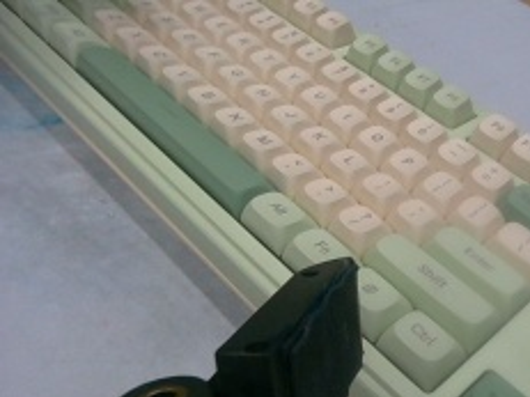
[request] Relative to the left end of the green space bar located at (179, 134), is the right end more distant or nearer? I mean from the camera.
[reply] nearer
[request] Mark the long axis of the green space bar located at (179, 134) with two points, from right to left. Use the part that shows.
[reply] (255, 204) and (84, 48)
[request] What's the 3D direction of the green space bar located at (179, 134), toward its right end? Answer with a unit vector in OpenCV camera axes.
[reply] [0.54, 0.52, -0.67]
